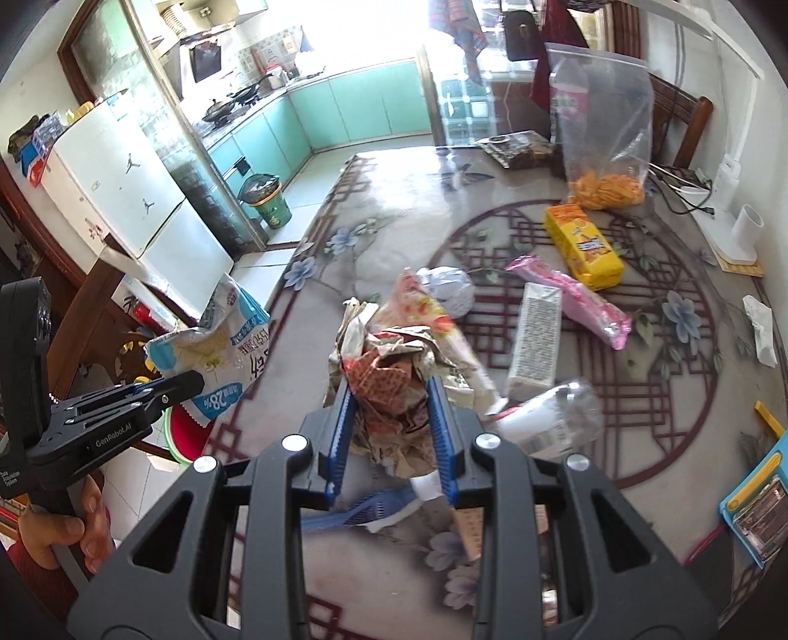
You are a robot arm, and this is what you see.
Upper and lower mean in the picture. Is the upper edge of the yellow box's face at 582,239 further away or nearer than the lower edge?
Further away

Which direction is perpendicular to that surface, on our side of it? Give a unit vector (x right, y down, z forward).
[-0.23, -0.55, -0.80]

